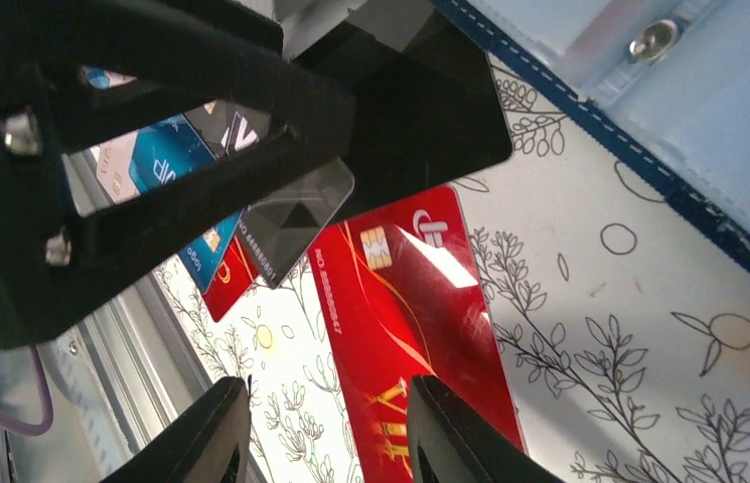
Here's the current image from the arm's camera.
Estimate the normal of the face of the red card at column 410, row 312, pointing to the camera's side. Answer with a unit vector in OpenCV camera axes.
(-0.57, 0.11, -0.81)

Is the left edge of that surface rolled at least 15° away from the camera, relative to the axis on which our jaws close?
Yes

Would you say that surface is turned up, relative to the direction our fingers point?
Yes

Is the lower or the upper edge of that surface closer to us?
Upper

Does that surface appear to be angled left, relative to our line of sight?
Yes

